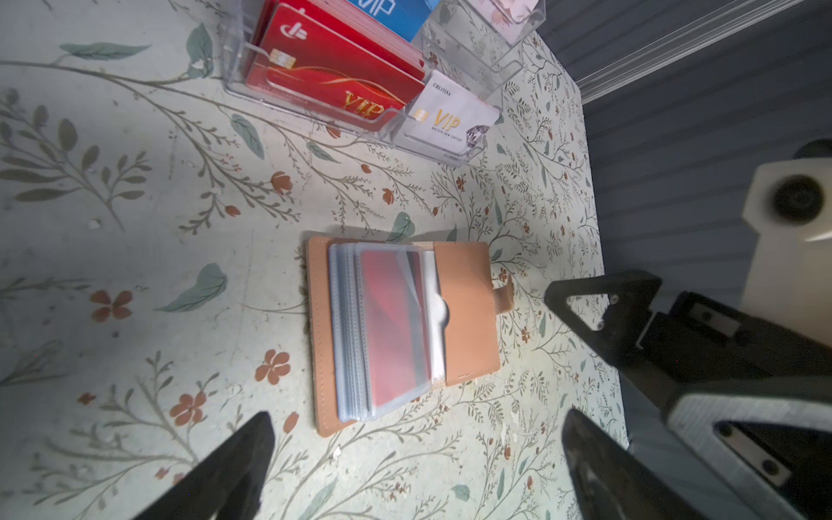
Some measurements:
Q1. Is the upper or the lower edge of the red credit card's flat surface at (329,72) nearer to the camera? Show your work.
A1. Normal (right, down, forward): [0.17, 0.98, -0.14]
Result: Upper

